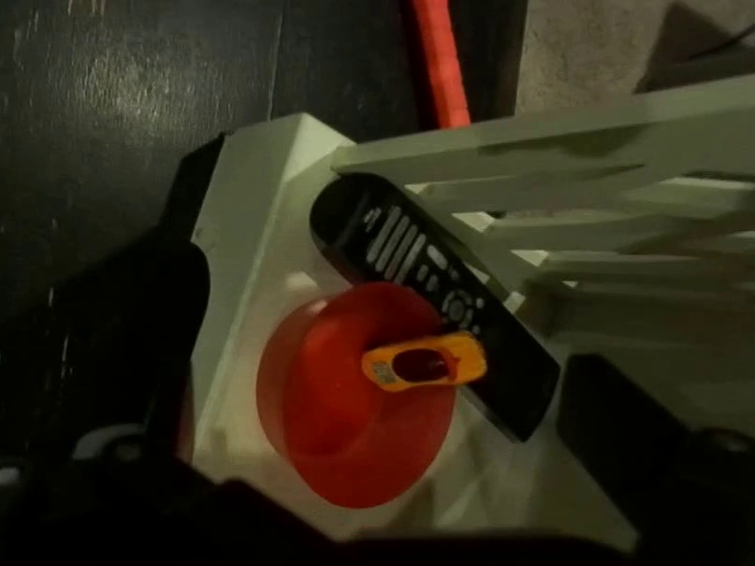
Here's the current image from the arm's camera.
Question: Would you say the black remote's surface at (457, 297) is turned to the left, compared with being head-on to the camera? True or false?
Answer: false

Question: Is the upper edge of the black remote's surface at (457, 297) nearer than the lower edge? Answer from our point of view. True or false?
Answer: true

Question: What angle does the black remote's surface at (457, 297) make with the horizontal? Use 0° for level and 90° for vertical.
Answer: 2 degrees

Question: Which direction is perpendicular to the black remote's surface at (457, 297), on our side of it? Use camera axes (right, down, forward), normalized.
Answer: (0.68, 0.10, -0.73)

